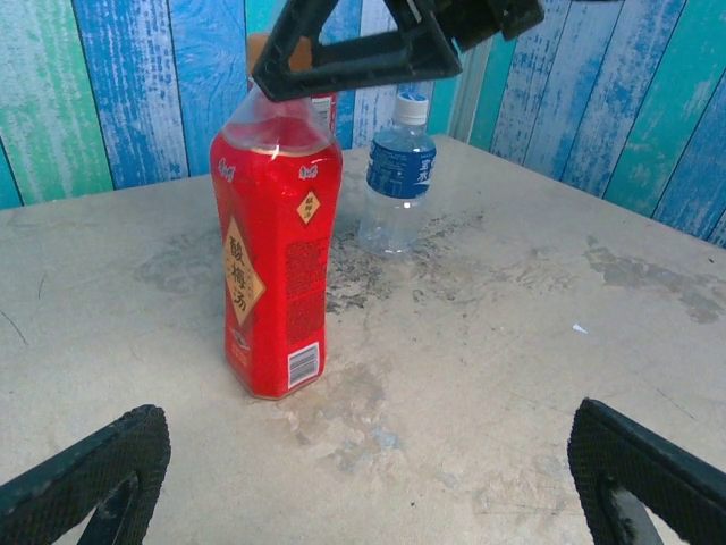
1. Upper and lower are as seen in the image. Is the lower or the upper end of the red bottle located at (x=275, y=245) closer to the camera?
The upper end
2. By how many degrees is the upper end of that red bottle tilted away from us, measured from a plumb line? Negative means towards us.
-1
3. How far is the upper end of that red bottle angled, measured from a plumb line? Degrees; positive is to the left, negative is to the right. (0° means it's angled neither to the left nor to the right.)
-2
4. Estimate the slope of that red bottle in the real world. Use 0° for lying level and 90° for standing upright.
88°
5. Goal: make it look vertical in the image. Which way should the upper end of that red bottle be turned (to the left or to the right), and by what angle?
Turn it 2° to the left
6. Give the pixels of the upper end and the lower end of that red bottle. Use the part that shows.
(x=282, y=88) and (x=269, y=398)
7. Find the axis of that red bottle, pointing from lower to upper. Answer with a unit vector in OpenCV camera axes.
x=0.14, y=-0.82, z=-0.56
